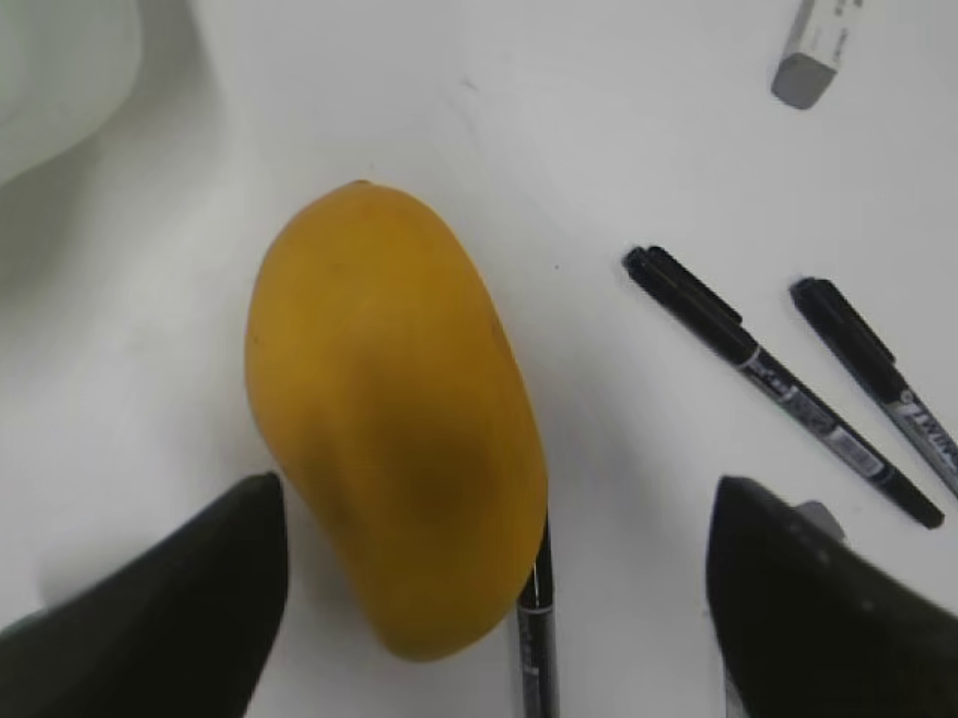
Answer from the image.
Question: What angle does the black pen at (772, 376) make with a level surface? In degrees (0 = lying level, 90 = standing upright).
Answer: 2°

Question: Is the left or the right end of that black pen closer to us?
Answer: The left end

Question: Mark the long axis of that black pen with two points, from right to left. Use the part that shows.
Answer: (937, 527) and (633, 249)

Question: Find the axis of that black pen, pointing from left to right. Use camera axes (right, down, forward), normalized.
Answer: x=0.75, y=0.63, z=0.21

